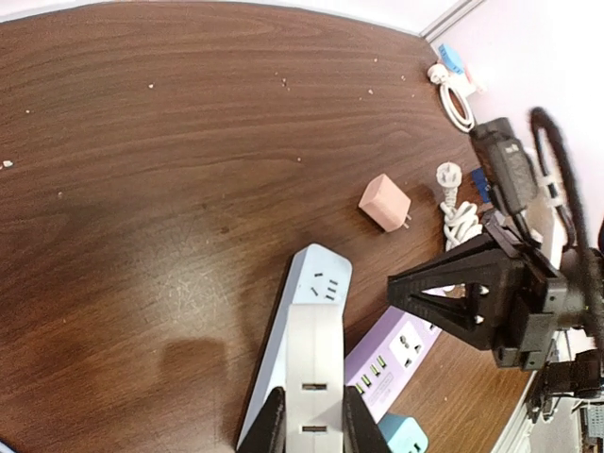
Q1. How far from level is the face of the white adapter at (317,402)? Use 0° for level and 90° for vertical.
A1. 30 degrees

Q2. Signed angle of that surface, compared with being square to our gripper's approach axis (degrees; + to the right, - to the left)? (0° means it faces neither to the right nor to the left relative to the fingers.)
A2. 1

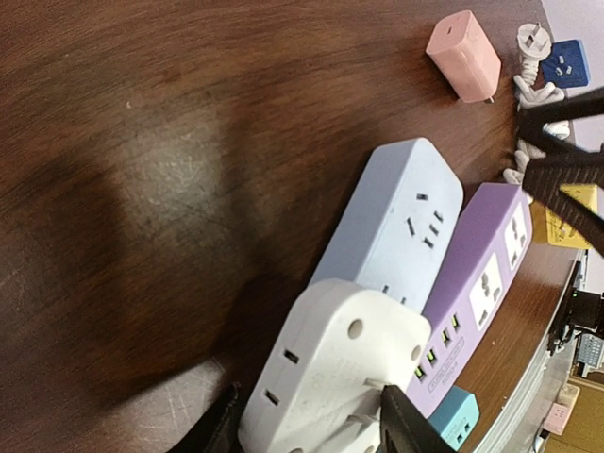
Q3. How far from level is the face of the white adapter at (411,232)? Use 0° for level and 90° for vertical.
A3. 0 degrees

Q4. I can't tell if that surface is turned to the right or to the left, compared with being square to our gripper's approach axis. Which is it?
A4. right

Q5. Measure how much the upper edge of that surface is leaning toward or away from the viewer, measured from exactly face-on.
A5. toward by 8 degrees

